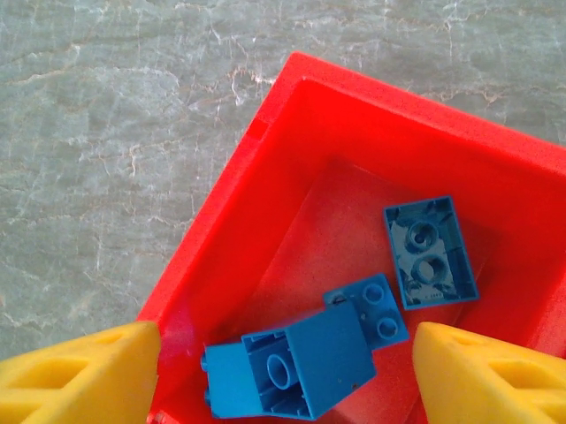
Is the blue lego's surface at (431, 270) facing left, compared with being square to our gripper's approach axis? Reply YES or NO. YES
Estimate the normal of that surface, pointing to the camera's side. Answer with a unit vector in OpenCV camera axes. x=-0.31, y=-0.22, z=-0.92
